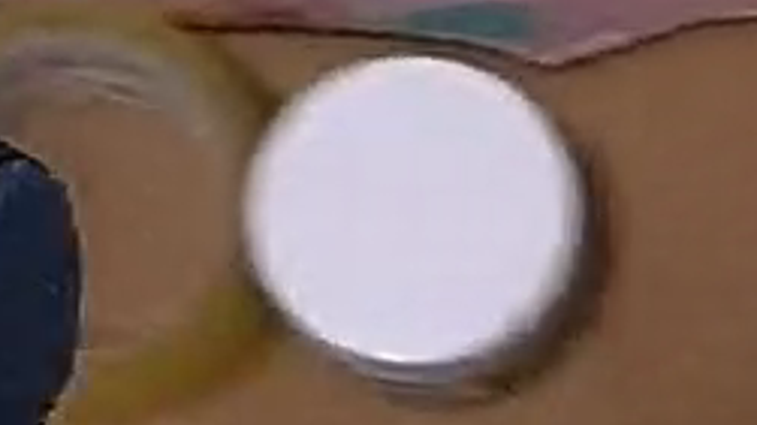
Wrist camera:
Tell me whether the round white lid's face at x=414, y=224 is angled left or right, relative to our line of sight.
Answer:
Left
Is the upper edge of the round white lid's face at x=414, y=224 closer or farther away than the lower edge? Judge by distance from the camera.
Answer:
Farther away
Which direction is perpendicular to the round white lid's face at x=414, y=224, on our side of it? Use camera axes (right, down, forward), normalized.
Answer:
[-0.20, -0.28, -0.94]
